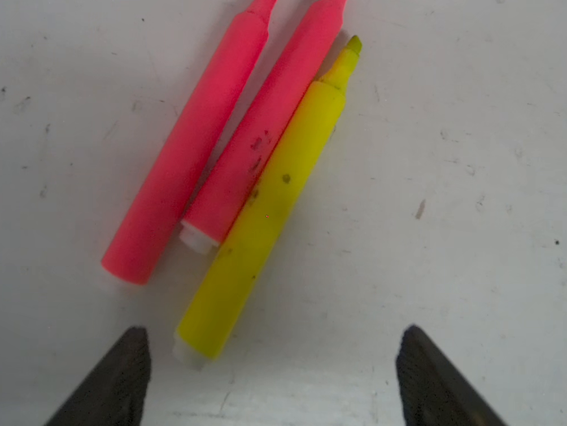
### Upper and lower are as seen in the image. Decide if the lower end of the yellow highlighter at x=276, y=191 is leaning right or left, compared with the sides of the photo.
left

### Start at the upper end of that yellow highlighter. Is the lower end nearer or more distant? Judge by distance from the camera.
nearer

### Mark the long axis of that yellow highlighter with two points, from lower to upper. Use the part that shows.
x=185, y=363 and x=357, y=37

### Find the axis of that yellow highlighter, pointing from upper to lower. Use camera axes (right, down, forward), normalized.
(-0.49, 0.86, -0.12)

